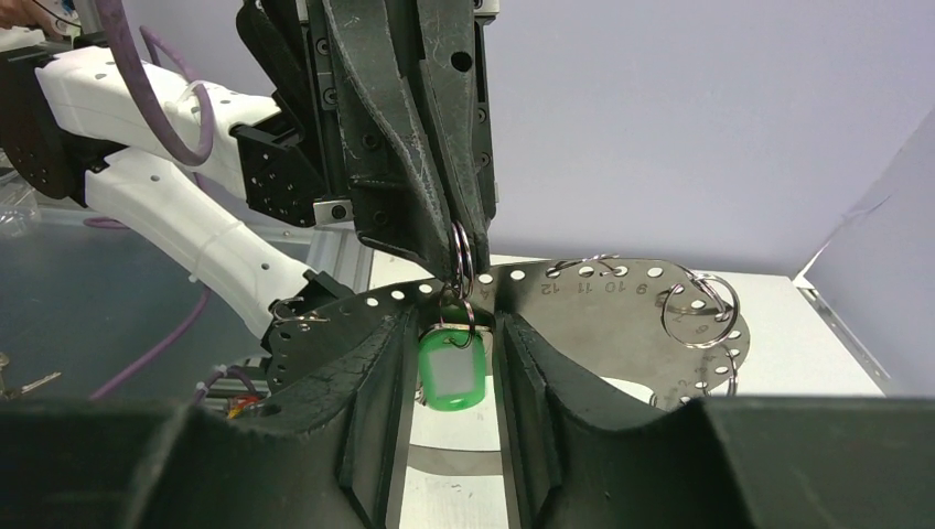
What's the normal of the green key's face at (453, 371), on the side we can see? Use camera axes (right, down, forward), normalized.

(-0.02, 0.29, -0.96)

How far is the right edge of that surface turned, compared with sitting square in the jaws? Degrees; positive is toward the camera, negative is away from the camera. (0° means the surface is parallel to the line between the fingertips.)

2

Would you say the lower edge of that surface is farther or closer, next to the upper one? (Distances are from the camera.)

Farther.

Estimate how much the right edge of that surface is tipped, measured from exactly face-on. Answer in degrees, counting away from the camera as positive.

-3

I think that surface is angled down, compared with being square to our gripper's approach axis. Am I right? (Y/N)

N

